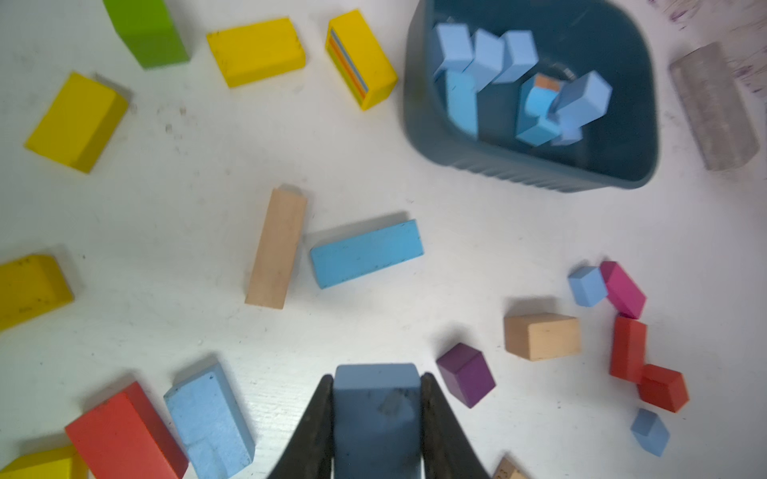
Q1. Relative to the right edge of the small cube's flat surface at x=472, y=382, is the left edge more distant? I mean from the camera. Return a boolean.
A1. False

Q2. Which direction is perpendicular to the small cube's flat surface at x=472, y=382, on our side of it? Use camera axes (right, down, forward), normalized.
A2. [0.31, -0.11, -0.95]

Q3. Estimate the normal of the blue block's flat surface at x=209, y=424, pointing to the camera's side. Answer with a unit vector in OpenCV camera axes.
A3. [0.28, -0.10, -0.95]

